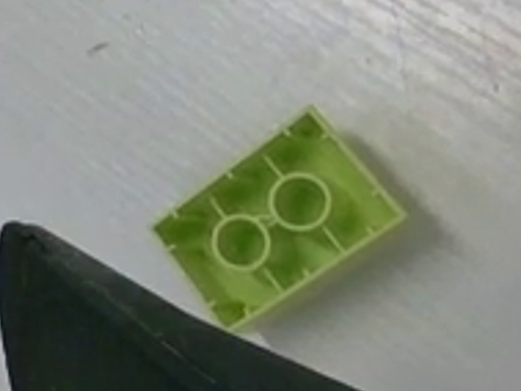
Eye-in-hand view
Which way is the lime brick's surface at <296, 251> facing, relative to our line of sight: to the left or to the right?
To the left.
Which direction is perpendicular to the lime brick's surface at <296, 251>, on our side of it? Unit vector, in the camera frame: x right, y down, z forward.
x=-0.35, y=-0.10, z=-0.93
